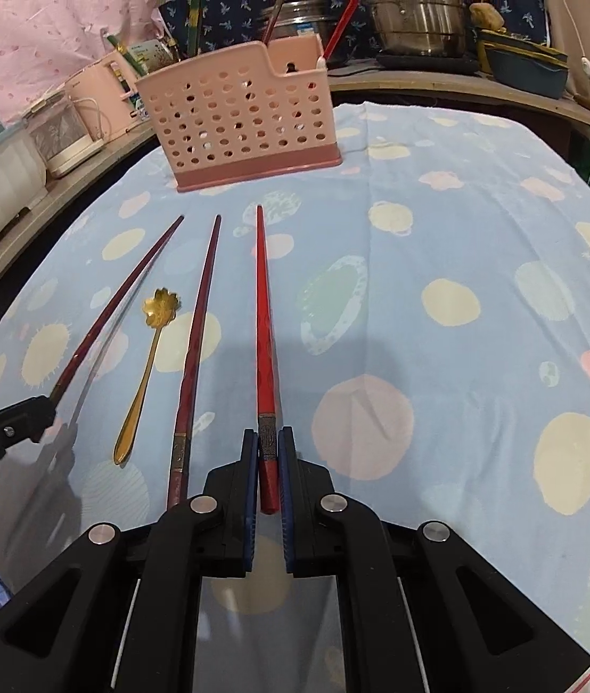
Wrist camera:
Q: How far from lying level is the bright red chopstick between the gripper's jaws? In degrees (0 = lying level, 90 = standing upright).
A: 6°
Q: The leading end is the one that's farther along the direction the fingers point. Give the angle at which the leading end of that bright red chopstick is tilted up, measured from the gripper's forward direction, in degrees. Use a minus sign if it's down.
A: 33
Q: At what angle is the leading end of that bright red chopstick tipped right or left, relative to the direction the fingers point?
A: 3° left
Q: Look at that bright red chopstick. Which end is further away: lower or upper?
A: Upper
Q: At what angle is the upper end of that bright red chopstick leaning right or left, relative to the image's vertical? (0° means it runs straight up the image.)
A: 2° left
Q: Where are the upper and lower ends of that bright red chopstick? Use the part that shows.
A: (259,205) and (271,514)
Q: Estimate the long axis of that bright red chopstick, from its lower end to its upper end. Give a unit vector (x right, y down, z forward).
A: [-0.09, -0.72, 0.69]
